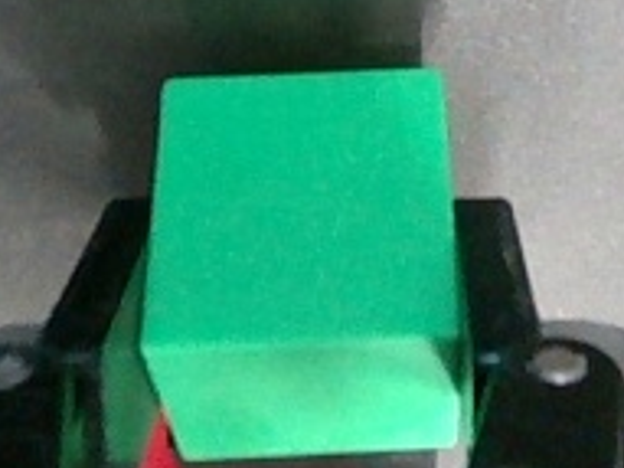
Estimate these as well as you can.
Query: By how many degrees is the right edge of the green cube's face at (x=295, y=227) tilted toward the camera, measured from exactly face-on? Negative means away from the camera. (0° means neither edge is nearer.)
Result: 6
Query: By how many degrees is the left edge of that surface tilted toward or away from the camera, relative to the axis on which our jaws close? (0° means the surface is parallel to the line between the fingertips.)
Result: Away from the camera by 1°
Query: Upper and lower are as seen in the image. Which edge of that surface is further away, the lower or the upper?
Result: The upper edge
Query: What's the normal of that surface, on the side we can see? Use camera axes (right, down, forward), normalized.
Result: x=-0.08, y=-0.48, z=-0.88
